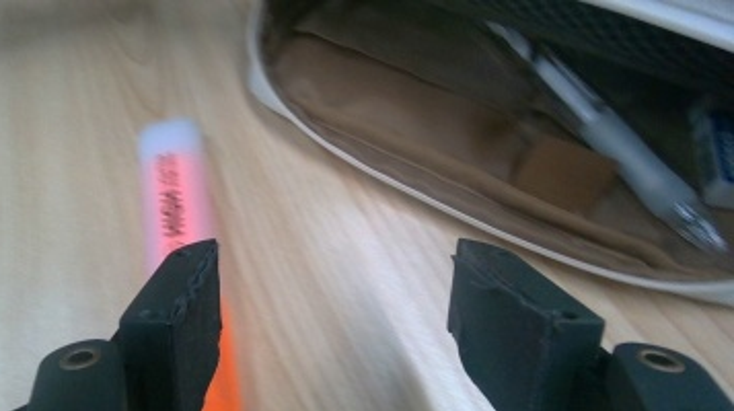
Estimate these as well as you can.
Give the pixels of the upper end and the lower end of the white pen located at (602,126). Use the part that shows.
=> (496,15) and (724,252)
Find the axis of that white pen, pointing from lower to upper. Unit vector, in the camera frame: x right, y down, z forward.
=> x=-0.40, y=-0.77, z=0.50
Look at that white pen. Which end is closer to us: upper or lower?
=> lower
